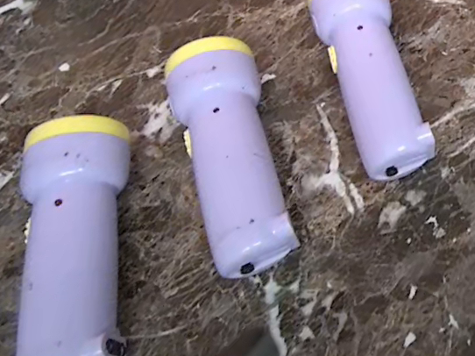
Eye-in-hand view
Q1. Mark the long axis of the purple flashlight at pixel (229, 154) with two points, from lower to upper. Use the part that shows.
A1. (258, 272) and (201, 38)

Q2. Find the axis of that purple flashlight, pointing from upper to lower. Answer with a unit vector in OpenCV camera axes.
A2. (0.25, 0.87, -0.44)

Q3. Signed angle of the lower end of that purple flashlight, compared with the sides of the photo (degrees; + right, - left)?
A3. 14

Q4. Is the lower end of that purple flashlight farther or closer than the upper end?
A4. closer

